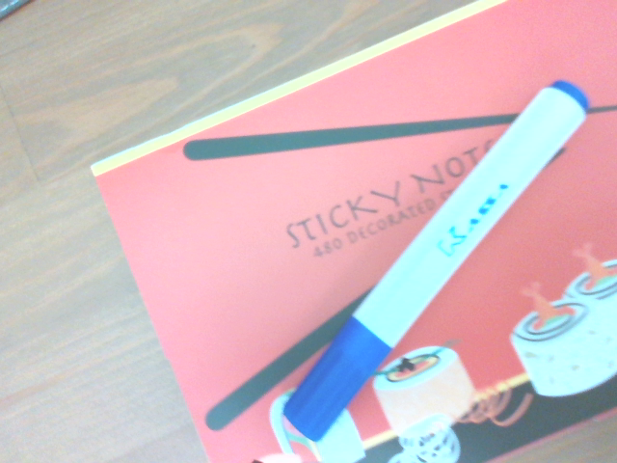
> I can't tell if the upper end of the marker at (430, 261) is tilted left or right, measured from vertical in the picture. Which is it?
right
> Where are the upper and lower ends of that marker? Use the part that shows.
(576, 87) and (294, 426)
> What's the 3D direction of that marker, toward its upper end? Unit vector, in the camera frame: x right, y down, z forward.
(0.65, -0.76, 0.04)
